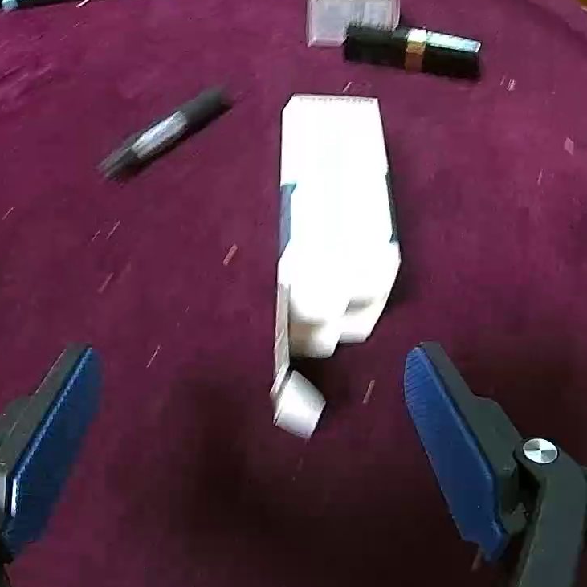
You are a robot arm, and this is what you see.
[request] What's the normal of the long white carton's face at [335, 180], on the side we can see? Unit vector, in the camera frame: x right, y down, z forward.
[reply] [-0.01, -0.45, -0.89]
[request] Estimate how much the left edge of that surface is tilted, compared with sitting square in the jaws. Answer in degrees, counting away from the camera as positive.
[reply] 6
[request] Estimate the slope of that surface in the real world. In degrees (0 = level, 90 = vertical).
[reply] 1°
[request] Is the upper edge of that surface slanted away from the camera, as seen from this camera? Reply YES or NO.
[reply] YES
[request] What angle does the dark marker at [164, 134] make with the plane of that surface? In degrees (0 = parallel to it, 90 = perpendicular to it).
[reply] 1°
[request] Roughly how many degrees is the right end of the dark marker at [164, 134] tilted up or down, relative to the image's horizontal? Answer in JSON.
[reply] {"direction": "up", "degrees": 34}
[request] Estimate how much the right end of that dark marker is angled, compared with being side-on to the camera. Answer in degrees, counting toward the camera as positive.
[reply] -19
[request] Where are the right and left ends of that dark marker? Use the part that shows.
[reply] [226, 94] and [104, 175]
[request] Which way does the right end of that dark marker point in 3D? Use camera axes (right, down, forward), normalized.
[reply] [0.70, -0.63, 0.33]
